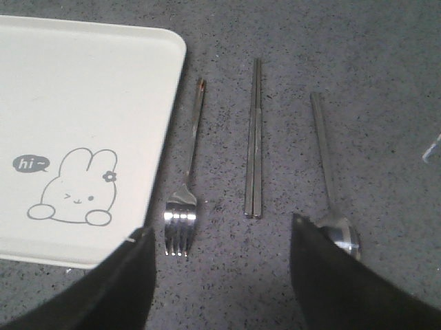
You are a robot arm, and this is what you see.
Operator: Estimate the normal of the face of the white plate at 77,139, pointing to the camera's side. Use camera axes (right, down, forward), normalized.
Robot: [0.01, -0.52, -0.85]
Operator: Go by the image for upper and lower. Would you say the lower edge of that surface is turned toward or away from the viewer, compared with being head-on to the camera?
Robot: Toward.
